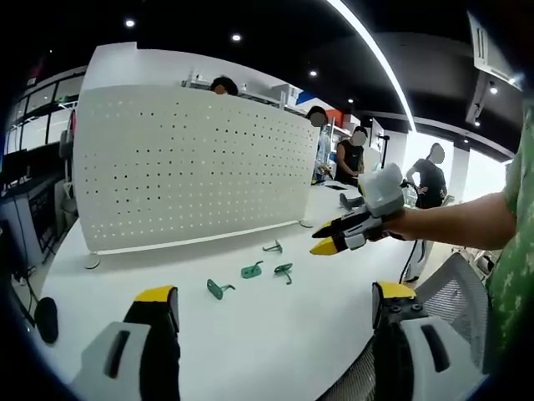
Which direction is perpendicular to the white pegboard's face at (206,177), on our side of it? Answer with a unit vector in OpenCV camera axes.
x=0.59, y=0.31, z=-0.75
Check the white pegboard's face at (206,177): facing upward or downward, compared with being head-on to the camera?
downward
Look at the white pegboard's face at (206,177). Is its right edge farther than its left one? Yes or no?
yes
